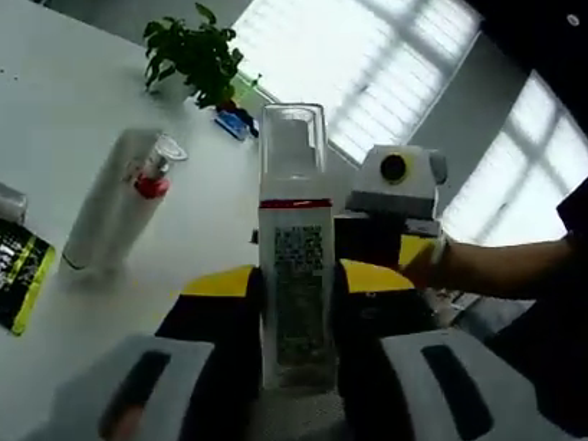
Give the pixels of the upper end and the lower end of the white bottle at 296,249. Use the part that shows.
292,103 and 300,392
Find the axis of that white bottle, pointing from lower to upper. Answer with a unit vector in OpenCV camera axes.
[-0.03, -1.00, 0.05]
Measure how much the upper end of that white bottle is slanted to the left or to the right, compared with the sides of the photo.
left by 2 deg
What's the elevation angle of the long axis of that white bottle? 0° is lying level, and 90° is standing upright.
44 deg
